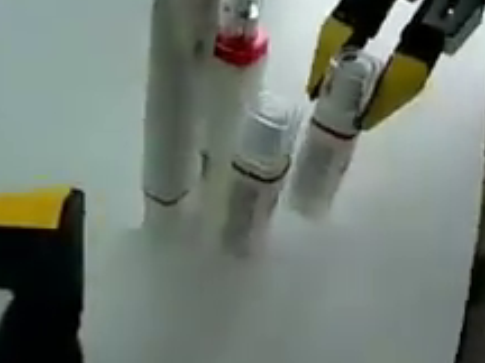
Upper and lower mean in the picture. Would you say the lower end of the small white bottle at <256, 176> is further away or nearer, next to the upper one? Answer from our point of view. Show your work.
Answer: Ends: lower <233, 253>; upper <278, 99>
Axis, upper to lower (right, down, forward): x=-0.18, y=0.68, z=0.71
Result: further away
